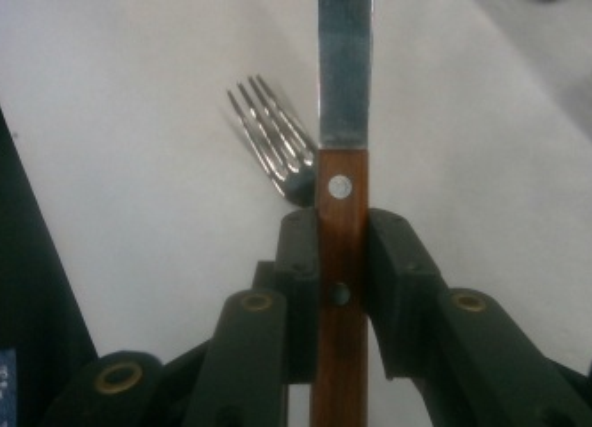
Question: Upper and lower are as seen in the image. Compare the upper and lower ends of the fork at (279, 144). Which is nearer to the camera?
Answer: The lower end

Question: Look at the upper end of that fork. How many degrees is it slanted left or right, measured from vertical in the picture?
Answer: Left by 24 degrees

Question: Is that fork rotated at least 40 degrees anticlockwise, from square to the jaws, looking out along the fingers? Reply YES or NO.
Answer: NO

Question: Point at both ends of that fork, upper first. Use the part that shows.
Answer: (249, 78) and (307, 207)

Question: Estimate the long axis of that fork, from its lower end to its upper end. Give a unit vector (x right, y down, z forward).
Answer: (-0.38, -0.87, 0.31)

